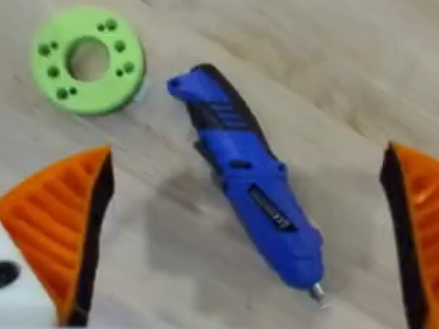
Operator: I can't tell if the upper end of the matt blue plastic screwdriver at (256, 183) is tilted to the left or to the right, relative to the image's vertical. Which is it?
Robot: Left
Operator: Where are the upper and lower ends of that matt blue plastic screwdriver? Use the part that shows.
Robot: (195, 66) and (320, 305)
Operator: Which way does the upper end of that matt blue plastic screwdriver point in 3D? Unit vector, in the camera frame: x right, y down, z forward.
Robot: [-0.46, -0.89, 0.03]
